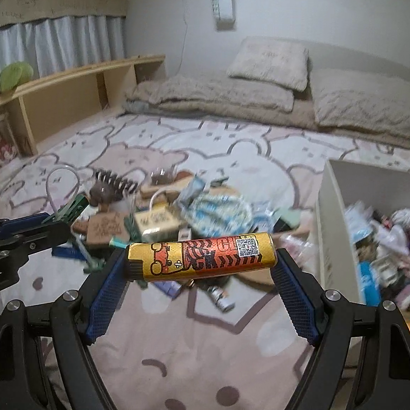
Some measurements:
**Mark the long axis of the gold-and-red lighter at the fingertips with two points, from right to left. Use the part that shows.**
column 275, row 247 and column 124, row 266

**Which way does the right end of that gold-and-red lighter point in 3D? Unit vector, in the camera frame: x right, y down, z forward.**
(0.99, -0.12, 0.07)

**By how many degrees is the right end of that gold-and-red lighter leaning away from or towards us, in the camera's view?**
away by 1 degree

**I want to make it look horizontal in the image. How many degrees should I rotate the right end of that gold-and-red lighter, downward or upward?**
turn it down by 7 degrees

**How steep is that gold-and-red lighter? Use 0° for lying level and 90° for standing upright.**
1 degree

